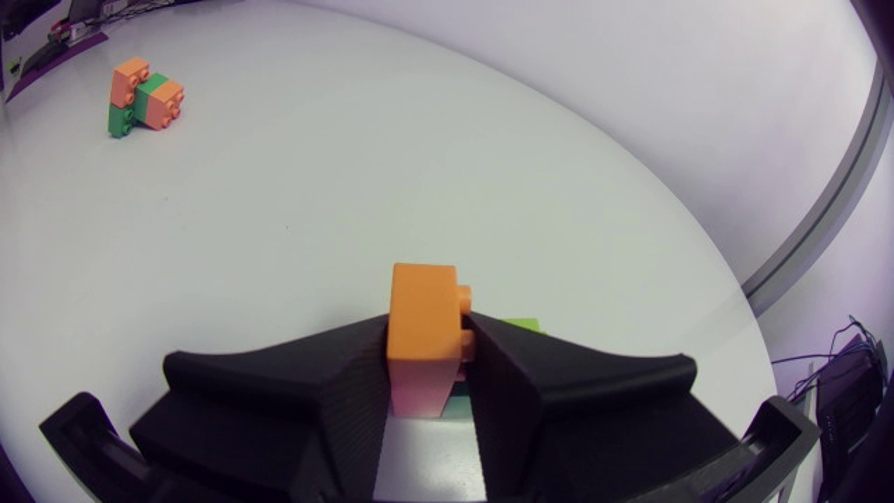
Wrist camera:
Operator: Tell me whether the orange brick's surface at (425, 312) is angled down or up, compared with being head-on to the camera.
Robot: up
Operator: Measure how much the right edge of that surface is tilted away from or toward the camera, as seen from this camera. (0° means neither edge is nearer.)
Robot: 6° away from the camera
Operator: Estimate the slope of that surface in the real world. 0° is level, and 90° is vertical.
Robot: 11°
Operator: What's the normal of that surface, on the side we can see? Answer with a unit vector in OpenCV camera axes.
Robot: [0.15, -0.60, -0.79]
